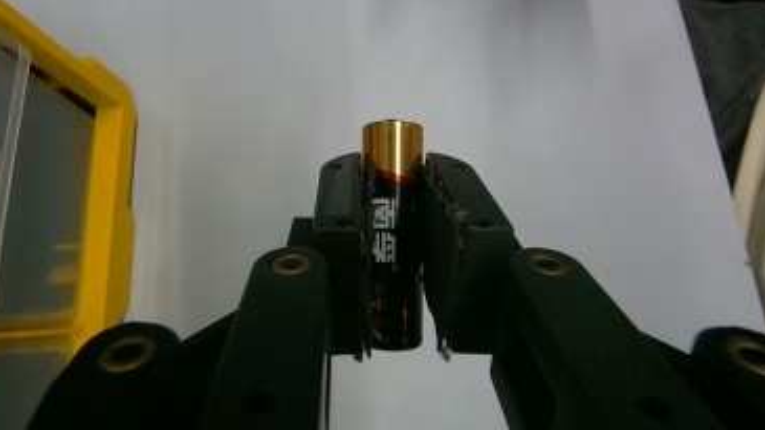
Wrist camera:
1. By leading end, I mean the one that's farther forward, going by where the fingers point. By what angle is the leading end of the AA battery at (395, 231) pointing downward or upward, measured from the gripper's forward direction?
64° upward
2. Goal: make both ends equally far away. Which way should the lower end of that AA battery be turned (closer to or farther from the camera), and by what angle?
Turn it 3° farther from the camera
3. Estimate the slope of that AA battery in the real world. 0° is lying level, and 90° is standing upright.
7°
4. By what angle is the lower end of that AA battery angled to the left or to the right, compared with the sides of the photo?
0°
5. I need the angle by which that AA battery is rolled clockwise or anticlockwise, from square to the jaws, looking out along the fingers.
1° clockwise
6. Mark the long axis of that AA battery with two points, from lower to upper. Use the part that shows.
(394, 348) and (395, 120)
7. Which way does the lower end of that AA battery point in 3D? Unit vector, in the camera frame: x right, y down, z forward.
x=-0.01, y=1.00, z=-0.08
